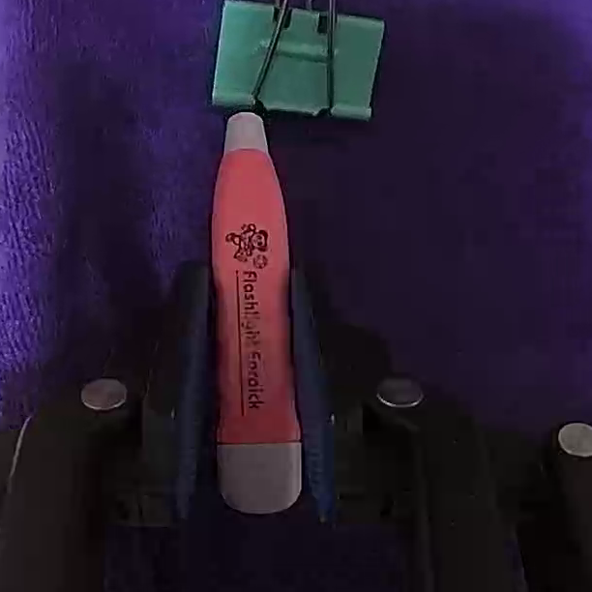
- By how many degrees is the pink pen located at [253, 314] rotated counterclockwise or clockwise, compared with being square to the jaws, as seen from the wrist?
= 4° counterclockwise
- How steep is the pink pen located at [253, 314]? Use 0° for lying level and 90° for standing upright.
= 1°
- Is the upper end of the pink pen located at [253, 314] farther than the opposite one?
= yes
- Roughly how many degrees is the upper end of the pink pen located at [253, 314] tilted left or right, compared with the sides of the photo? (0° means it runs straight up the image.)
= 4° left
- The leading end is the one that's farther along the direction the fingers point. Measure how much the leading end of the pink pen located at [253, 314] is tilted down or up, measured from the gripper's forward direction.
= 48° up
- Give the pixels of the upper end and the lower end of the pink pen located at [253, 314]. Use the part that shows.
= [240, 113] and [265, 513]
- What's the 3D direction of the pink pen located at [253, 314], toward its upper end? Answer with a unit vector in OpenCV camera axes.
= (-0.08, -0.98, 0.17)
